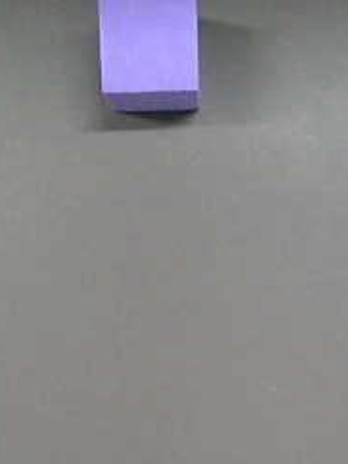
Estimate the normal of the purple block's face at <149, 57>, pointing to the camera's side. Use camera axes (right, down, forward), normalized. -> (0.01, 0.03, -1.00)
